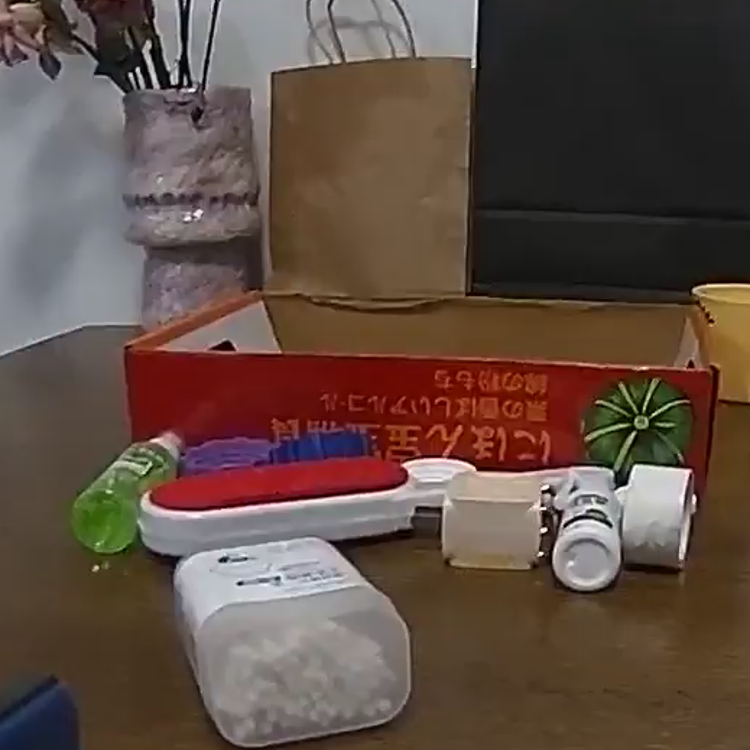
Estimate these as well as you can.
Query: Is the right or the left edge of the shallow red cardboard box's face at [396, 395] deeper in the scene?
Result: left
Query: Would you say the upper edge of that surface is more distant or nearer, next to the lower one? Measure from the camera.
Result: nearer
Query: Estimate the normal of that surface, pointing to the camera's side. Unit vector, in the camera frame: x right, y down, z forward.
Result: [-0.24, 0.28, -0.93]
